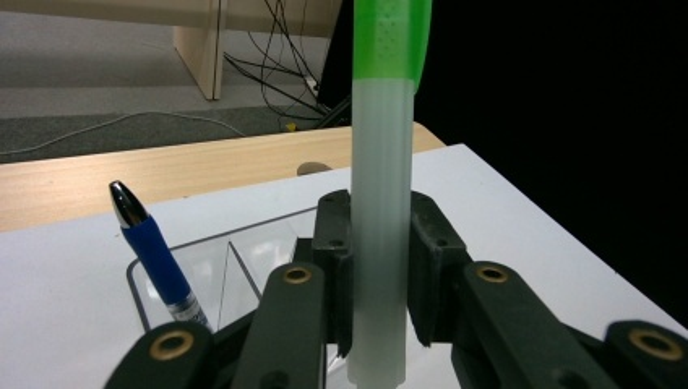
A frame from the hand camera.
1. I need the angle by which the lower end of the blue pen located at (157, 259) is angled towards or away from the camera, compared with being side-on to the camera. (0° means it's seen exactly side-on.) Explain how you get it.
Ends: lower (200, 334); upper (114, 182)
Axis, upper to lower (right, down, forward): (0.17, 0.86, 0.49)
Result: away from the camera by 30 degrees
